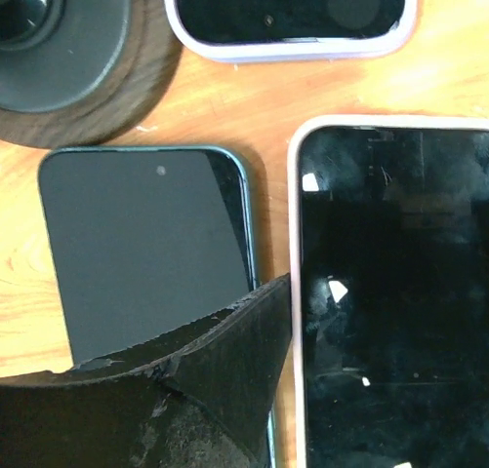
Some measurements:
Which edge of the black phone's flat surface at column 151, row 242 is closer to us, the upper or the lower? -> upper
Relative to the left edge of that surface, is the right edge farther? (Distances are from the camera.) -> no
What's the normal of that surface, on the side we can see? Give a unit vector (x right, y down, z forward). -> x=-0.40, y=0.19, z=-0.90
